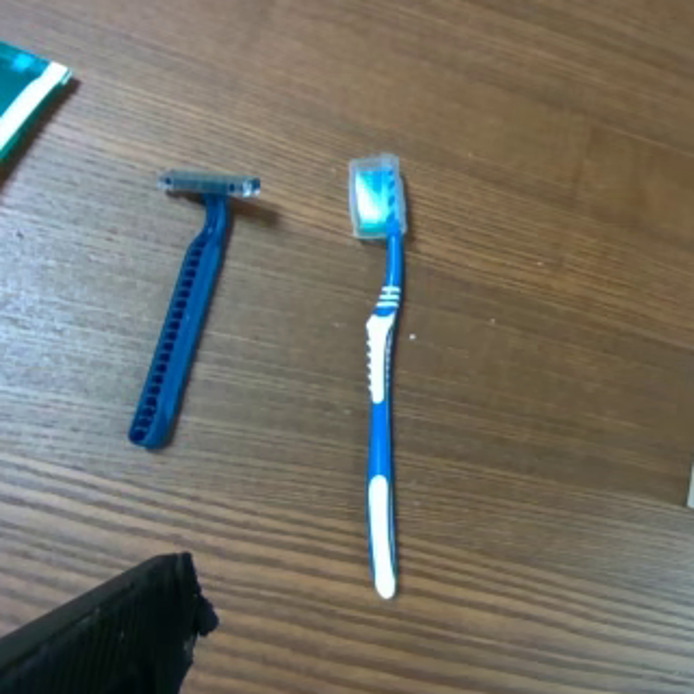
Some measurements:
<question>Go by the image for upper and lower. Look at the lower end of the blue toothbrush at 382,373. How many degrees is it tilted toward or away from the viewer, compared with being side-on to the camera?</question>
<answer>Toward by 7 degrees.</answer>
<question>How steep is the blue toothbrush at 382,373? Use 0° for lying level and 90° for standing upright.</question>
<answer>2 degrees.</answer>
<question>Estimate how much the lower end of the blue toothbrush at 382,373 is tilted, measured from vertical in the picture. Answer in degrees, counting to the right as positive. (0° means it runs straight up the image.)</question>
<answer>-1</answer>
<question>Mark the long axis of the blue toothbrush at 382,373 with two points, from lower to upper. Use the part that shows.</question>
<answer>378,598 and 387,154</answer>
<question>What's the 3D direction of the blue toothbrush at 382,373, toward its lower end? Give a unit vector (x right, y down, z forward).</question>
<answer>x=-0.03, y=0.99, z=-0.15</answer>
